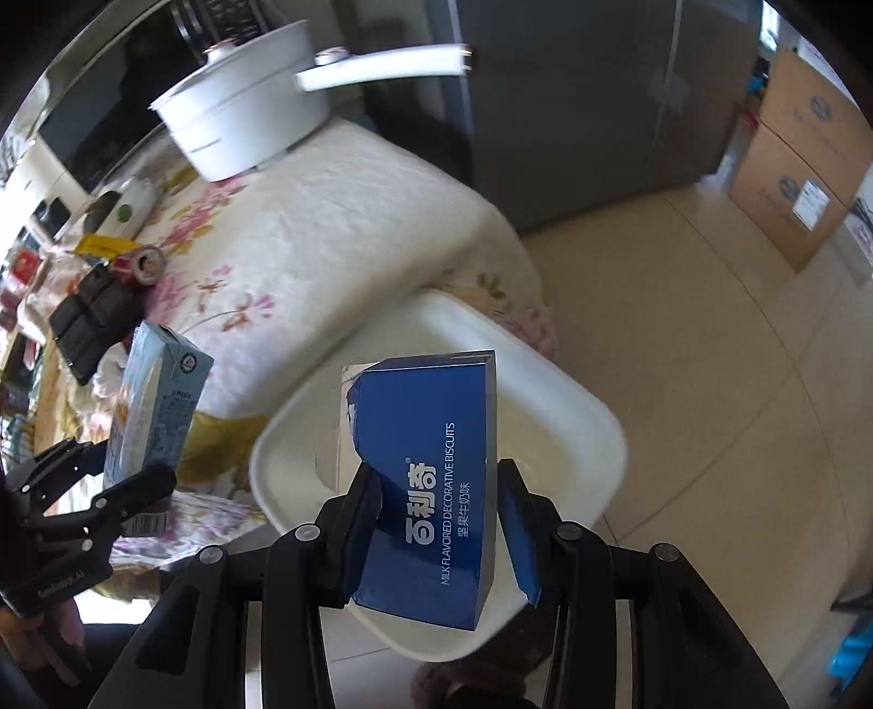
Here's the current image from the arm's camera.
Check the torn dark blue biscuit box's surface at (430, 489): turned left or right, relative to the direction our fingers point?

Left

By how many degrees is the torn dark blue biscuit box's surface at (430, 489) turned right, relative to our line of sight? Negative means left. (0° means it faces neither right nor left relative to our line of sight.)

-21

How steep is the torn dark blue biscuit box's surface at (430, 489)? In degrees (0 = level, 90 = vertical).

14°

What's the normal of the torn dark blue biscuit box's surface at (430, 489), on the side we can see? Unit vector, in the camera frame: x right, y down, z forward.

x=-0.34, y=-0.27, z=-0.90

